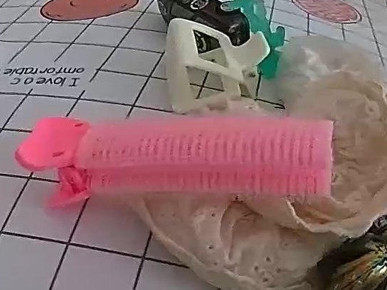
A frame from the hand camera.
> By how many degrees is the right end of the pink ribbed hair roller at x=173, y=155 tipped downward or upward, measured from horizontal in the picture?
0 degrees
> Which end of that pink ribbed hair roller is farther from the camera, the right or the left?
left
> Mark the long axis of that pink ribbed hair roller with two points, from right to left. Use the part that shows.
x=332, y=164 and x=15, y=164
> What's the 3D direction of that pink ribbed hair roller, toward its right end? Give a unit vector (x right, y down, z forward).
x=0.97, y=0.02, z=-0.26
